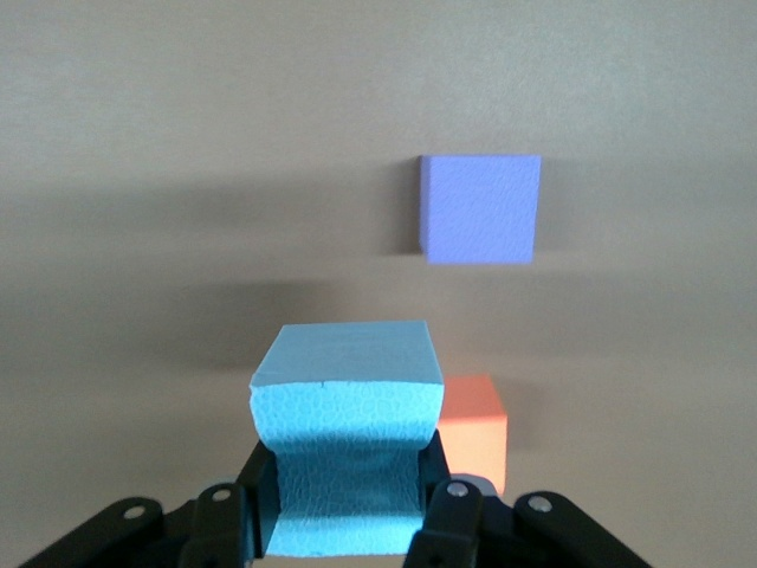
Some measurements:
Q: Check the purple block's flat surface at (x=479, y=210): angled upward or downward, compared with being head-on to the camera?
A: downward
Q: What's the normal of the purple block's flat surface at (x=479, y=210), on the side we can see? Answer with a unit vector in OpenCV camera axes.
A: x=0.04, y=0.29, z=-0.96
